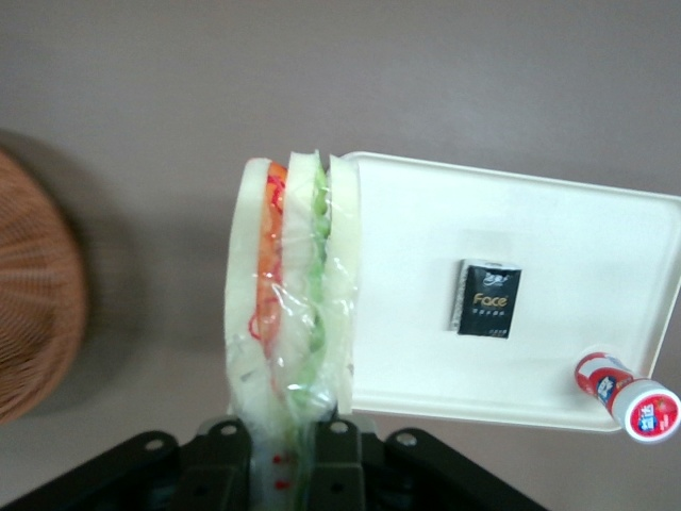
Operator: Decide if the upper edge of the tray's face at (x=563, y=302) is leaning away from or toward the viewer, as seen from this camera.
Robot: toward
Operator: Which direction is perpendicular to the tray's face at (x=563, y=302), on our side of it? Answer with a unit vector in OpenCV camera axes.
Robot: [0.02, 0.21, -0.98]
